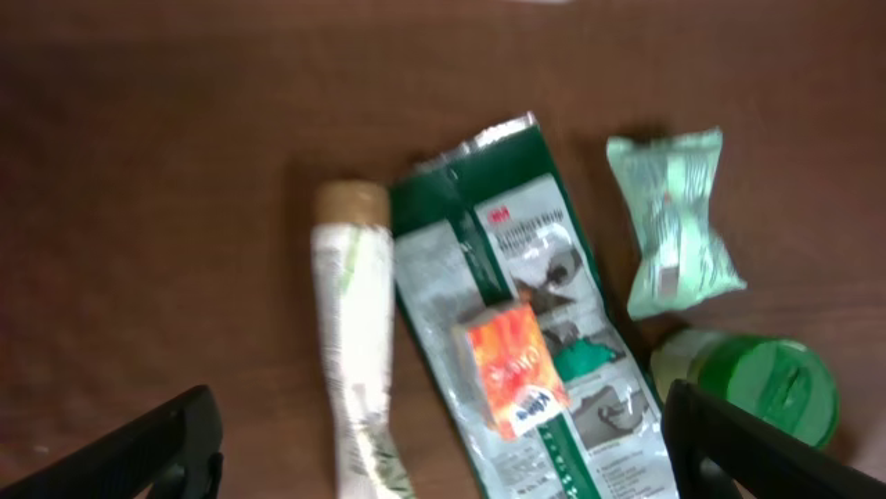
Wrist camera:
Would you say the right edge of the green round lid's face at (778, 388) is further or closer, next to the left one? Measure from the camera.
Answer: Further
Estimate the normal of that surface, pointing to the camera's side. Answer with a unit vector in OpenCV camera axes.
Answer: x=0.10, y=-0.08, z=-0.99
